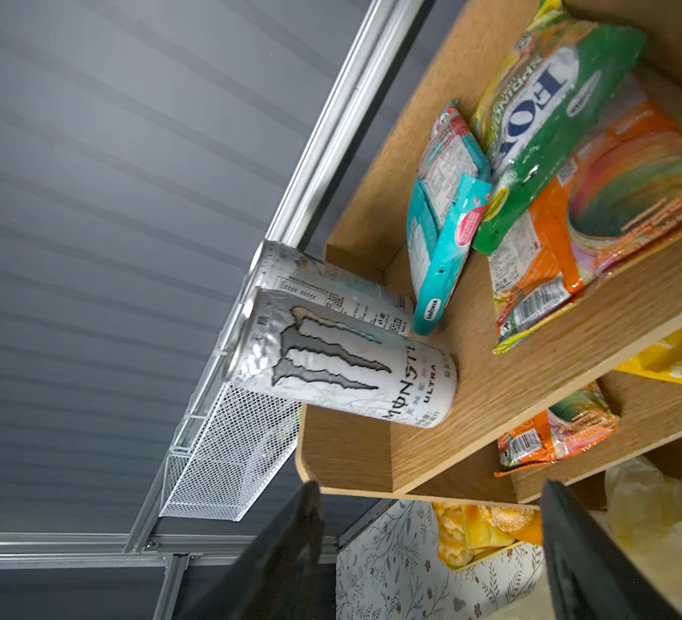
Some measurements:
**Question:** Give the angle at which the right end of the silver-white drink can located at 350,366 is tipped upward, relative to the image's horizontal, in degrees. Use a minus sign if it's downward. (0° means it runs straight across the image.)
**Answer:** -17

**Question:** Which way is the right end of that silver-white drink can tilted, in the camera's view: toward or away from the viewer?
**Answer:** Away from the viewer

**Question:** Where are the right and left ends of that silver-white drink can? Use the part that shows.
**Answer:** 453,397 and 235,330

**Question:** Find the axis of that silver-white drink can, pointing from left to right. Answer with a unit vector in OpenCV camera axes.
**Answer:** (0.90, 0.34, 0.28)

